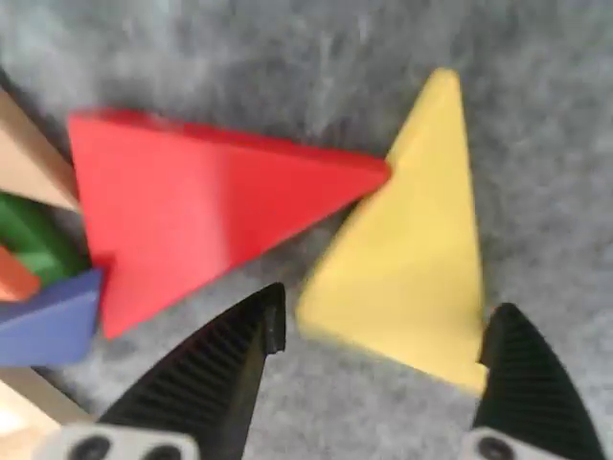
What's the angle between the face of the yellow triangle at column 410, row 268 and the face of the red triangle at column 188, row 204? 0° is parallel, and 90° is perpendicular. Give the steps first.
Normal (right, down, forward): [-0.03, 0.49, -0.87]
Other normal: [-0.04, 0.52, -0.85]
Result: 2 deg
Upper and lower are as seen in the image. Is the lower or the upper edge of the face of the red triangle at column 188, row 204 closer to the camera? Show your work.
Normal (right, down, forward): [-0.04, 0.52, -0.85]
Result: The upper edge
